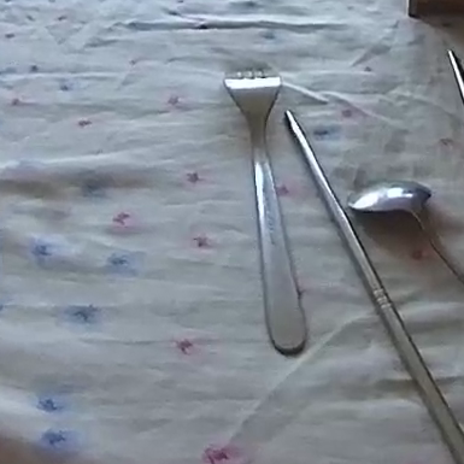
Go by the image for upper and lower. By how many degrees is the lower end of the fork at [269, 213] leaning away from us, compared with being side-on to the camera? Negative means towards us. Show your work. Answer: Ends: lower [290, 354]; upper [249, 71]
Axis, upper to lower (right, down, forward): x=0.06, y=0.72, z=-0.69
Result: -47
